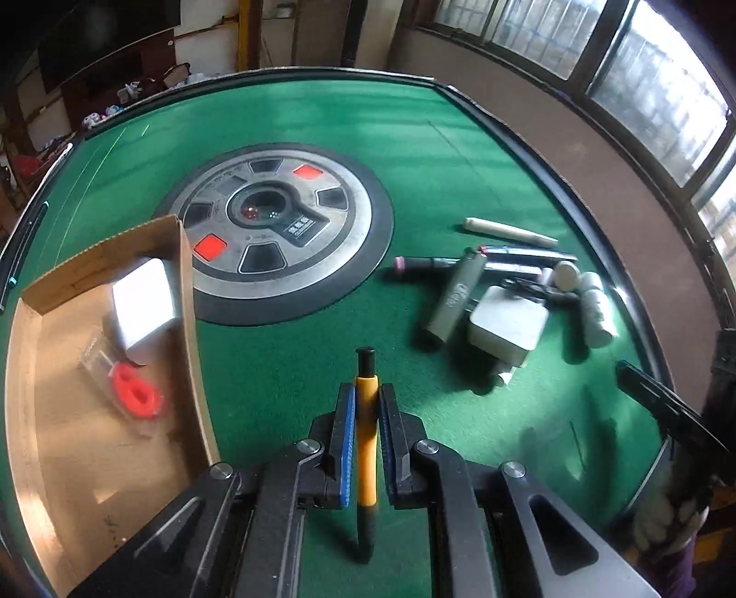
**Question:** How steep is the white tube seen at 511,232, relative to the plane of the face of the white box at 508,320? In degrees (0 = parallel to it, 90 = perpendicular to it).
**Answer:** 16°.

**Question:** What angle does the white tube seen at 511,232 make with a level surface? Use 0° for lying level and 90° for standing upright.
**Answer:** 1°.

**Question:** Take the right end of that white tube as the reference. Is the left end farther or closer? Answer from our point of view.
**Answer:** Closer.

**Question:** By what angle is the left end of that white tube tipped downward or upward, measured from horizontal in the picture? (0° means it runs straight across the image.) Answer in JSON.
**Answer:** {"direction": "up", "degrees": 13}

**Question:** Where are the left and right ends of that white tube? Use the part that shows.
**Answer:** 463,222 and 557,245

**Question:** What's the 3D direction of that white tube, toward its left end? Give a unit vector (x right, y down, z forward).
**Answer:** (-0.99, -0.05, -0.15)

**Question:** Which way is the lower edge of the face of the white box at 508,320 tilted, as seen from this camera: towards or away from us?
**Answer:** Towards.

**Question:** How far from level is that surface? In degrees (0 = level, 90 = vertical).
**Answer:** 23°.

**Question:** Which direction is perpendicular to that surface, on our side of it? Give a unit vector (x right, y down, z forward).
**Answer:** (-0.14, -0.69, -0.71)

